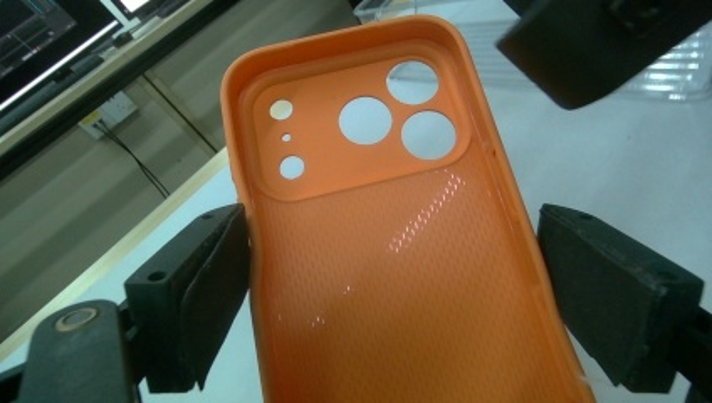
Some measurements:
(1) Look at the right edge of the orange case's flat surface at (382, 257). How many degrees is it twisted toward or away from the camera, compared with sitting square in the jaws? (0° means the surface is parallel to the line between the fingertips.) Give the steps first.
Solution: Normal (right, down, forward): [-0.07, -0.29, -0.96]
Line between the fingertips: [1.00, 0.00, 0.00]
Result: 4° toward
